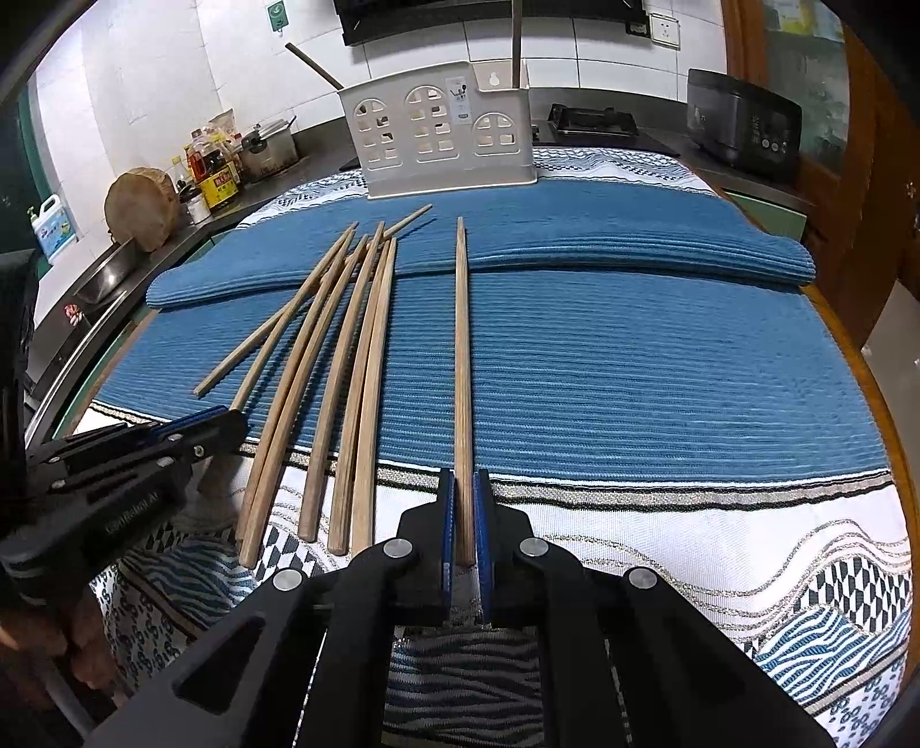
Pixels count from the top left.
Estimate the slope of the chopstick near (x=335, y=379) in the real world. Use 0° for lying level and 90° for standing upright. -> 2°
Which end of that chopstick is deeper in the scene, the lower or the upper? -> Upper
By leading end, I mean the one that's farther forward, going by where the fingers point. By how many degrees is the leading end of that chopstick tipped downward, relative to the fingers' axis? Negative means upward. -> -38
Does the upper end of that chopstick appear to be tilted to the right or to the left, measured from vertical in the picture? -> Right
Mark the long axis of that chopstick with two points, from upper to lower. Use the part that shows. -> (x=382, y=221) and (x=306, y=541)
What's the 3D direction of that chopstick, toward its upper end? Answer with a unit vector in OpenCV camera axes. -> x=-0.03, y=-0.76, z=0.64
